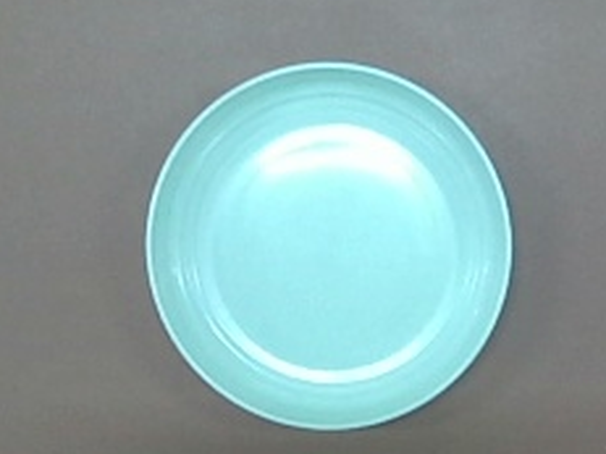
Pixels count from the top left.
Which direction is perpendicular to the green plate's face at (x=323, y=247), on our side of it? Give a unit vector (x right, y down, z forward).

[-0.11, 0.02, -0.99]

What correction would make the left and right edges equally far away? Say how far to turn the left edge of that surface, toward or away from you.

turn it 5° toward me

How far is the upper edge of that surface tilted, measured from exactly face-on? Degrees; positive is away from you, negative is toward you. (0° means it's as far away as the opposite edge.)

-2

